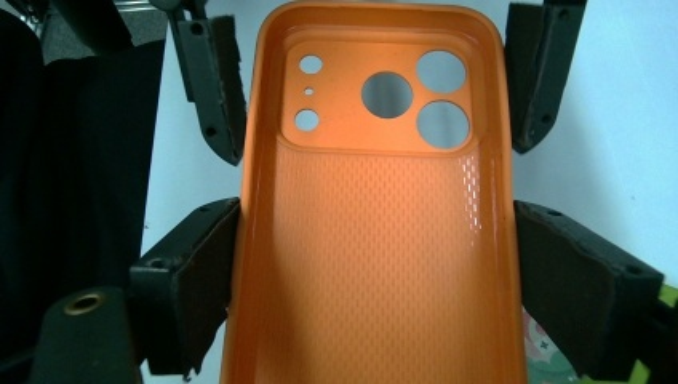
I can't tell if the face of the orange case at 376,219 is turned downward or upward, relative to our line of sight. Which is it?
up

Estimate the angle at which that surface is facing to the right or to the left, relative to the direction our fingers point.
2° left

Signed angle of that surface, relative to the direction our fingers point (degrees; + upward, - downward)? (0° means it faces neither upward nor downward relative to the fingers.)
31

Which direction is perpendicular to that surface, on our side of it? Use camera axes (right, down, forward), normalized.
[-0.03, -0.22, -0.98]

